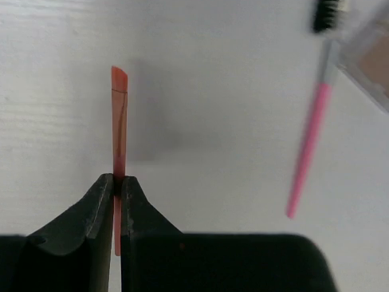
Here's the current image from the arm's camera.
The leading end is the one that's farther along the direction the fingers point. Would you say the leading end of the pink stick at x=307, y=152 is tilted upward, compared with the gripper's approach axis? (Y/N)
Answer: Y
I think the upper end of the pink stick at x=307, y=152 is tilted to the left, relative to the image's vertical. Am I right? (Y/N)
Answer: N
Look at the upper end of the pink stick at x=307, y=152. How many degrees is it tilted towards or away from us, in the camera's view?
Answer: Towards by 25 degrees.
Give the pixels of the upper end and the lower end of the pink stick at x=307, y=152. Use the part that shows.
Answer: x=326, y=83 and x=288, y=217
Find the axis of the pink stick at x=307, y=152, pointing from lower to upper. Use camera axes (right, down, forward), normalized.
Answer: [0.08, -0.89, -0.44]
